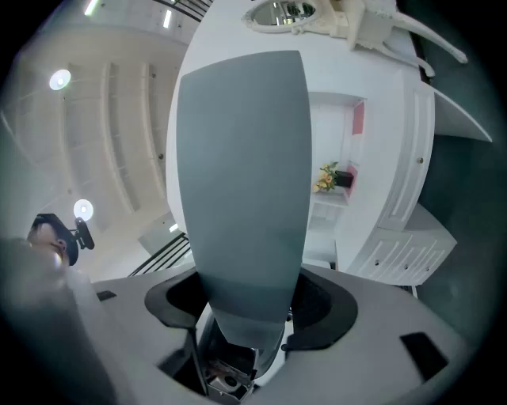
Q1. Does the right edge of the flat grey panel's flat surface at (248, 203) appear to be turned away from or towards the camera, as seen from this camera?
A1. towards the camera

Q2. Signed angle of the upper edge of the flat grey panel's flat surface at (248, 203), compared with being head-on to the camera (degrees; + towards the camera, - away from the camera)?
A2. 13

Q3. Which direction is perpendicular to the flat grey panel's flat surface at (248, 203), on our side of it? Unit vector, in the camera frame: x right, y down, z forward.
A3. [-0.10, 0.21, -0.97]

